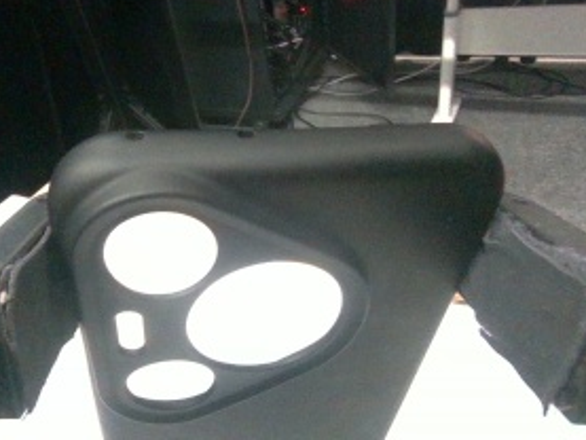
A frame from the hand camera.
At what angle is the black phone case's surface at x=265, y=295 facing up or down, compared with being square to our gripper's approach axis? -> 8 degrees down
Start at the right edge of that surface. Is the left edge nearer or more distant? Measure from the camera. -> nearer
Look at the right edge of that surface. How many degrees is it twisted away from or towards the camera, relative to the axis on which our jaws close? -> 7 degrees away
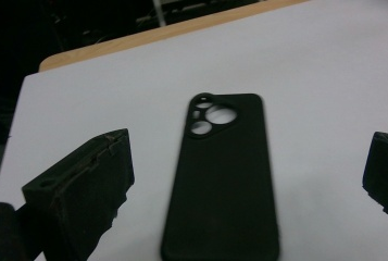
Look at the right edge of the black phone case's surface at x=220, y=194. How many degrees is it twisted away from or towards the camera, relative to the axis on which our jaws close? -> 4 degrees towards
